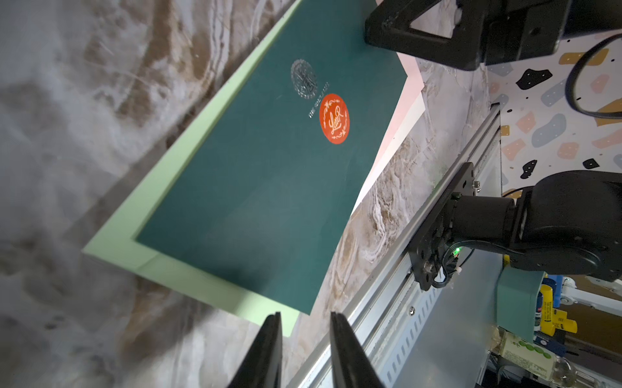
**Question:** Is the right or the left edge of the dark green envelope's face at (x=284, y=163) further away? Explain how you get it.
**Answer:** Normal (right, down, forward): [0.63, 0.04, -0.77]
Result: right

